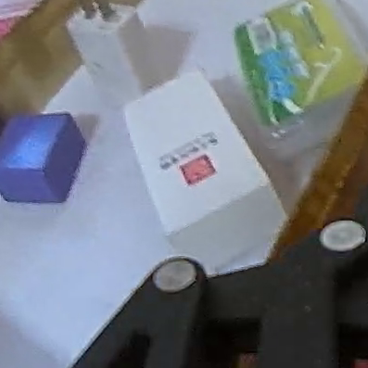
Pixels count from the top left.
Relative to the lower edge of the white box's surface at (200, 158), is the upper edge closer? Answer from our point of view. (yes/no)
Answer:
no
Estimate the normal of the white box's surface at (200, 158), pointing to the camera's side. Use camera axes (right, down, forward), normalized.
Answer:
(-0.38, -0.64, -0.67)
